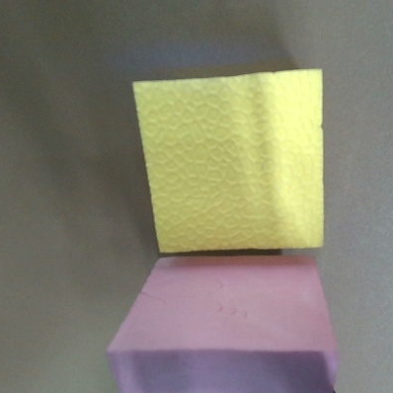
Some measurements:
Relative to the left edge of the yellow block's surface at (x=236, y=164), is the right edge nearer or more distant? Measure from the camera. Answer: nearer
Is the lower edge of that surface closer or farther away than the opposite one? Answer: farther away
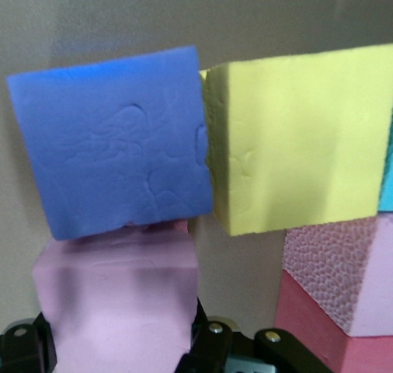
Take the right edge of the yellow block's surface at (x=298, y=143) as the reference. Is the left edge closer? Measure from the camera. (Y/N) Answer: Y
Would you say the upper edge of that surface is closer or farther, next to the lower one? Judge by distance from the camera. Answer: closer
